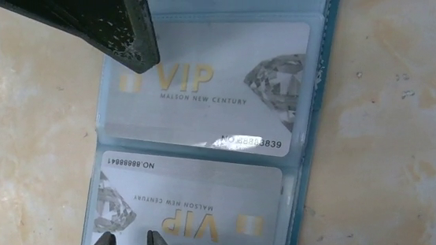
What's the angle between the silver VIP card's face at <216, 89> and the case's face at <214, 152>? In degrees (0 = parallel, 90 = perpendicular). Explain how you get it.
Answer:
Normal (right, down, forward): x=-0.14, y=-0.11, z=-0.98
Other normal: x=-0.14, y=-0.11, z=-0.99
Result: 0°
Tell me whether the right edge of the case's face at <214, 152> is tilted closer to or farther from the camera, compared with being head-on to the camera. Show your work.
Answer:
Normal (right, down, forward): x=-0.14, y=-0.11, z=-0.99
Result: Closer
